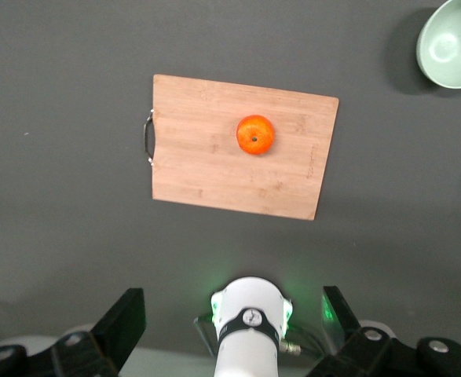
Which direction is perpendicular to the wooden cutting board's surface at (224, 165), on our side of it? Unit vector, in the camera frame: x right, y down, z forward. x=-0.12, y=0.32, z=-0.94
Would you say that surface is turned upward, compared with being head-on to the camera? Nope.
